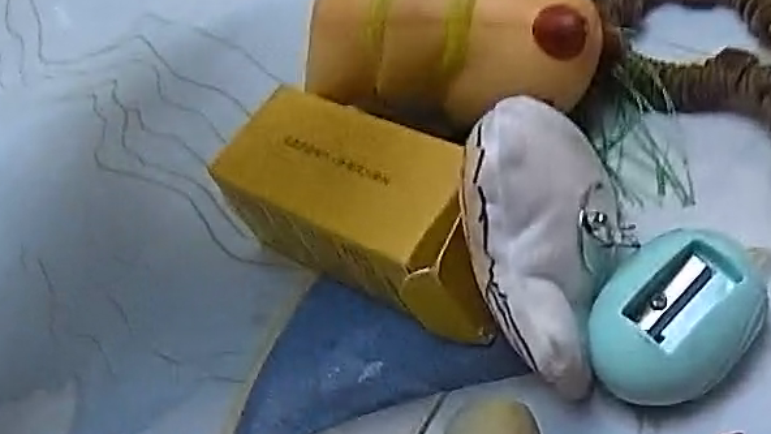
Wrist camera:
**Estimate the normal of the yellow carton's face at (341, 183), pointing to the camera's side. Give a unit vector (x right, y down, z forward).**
(-0.41, -0.51, -0.76)

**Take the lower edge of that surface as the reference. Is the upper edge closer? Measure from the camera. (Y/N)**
N

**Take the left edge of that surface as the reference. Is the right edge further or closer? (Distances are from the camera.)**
Closer.

